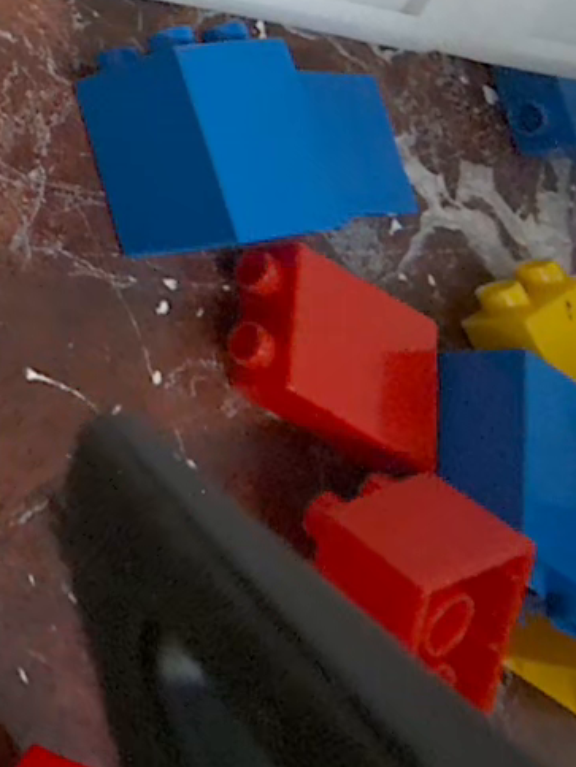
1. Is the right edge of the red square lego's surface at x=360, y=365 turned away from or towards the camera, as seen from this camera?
Away from the camera
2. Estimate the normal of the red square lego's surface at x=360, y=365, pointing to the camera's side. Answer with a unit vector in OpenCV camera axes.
(0.74, -0.07, -0.67)
